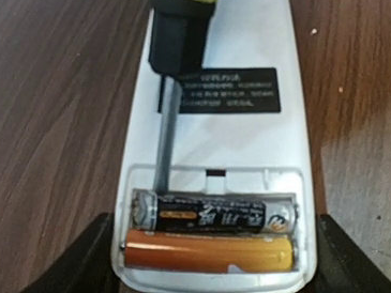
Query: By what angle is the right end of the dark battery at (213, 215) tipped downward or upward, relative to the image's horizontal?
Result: downward by 1 degree
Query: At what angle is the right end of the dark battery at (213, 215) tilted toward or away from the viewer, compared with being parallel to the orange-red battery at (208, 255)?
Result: toward the viewer by 1 degree
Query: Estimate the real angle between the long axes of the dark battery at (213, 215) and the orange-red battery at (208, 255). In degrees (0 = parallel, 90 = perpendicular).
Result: 3 degrees
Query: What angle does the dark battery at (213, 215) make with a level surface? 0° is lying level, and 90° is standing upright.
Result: 24 degrees
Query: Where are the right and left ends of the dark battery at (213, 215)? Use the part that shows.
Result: (296, 214) and (131, 211)
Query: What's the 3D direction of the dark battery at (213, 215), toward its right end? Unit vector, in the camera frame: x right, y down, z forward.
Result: (1.00, 0.03, -0.02)
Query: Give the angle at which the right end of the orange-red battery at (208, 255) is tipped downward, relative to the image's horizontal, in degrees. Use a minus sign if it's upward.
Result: 3
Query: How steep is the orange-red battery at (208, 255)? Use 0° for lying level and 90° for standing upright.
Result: 25 degrees
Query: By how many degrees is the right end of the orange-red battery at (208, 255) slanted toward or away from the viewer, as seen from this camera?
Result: away from the viewer by 3 degrees
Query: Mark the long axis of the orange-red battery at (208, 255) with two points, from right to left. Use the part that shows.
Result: (293, 256) and (125, 246)
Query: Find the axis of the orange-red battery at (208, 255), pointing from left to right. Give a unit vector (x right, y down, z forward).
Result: (1.00, 0.08, -0.01)
